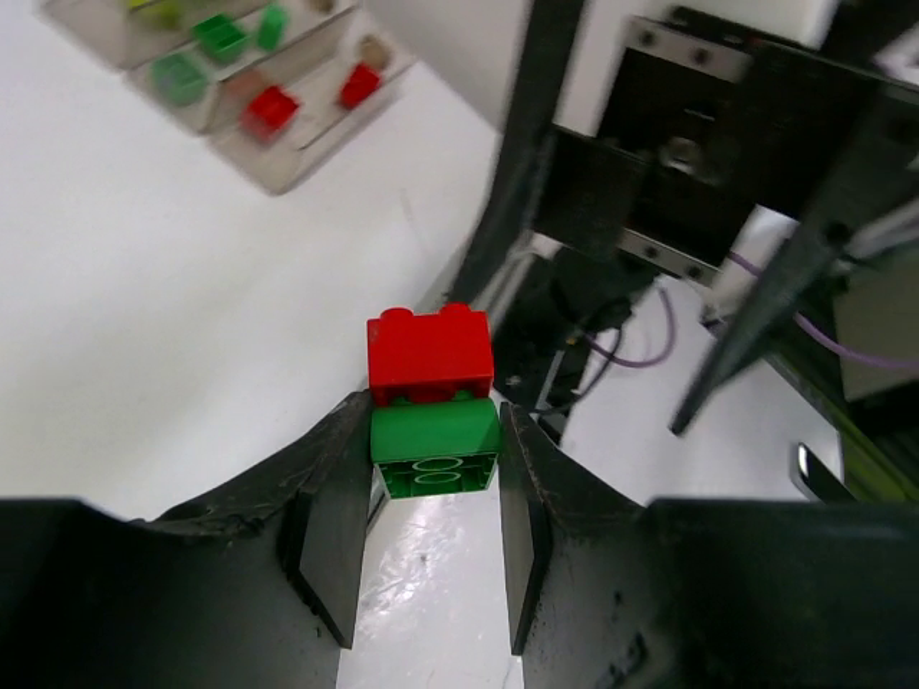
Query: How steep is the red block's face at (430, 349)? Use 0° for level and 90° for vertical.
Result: 32°
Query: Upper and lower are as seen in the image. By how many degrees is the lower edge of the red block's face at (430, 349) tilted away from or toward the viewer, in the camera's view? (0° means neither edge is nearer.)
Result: Toward by 26°
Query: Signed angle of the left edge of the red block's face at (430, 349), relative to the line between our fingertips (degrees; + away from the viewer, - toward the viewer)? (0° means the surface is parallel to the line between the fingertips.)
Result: -1
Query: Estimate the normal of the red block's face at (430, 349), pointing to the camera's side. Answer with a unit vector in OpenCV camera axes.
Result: (0.02, -0.44, -0.90)
